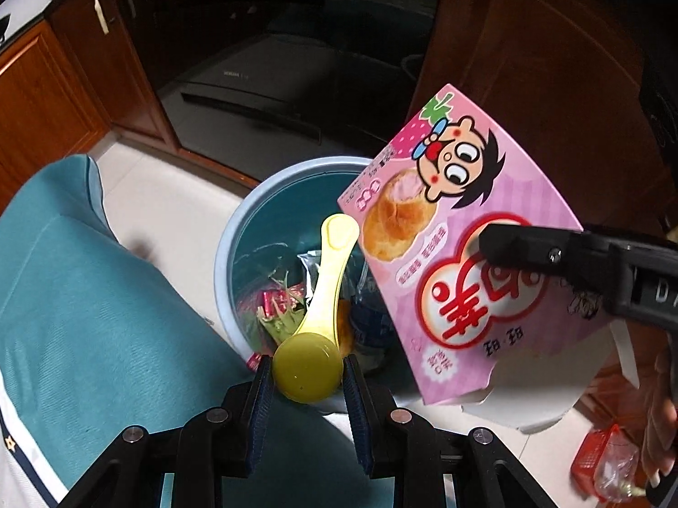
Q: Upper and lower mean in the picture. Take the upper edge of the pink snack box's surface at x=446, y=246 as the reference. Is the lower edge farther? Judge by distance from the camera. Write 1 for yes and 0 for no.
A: 0
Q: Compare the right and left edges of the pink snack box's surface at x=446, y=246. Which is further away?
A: The left edge.
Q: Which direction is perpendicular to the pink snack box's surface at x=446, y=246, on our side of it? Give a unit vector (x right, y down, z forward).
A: x=-0.74, y=-0.10, z=-0.67
